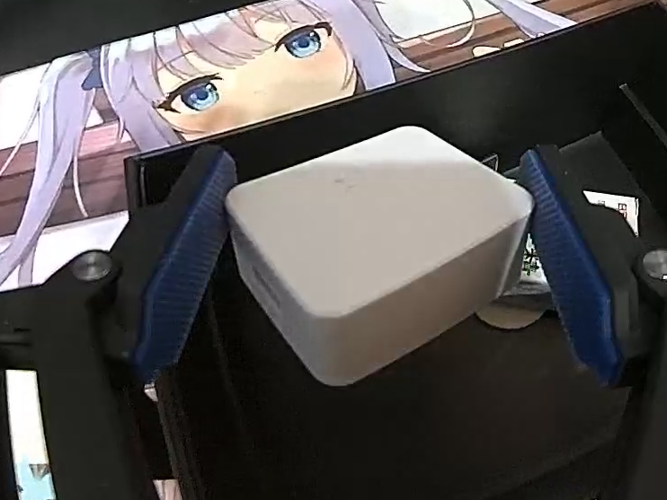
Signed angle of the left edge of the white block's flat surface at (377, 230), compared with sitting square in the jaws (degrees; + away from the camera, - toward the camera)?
3

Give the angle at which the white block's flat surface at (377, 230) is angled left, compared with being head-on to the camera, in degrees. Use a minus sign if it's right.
3

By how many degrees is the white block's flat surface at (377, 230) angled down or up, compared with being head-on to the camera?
41° up.

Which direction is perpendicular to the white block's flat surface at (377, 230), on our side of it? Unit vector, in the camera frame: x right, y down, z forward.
(-0.09, -0.62, -0.78)

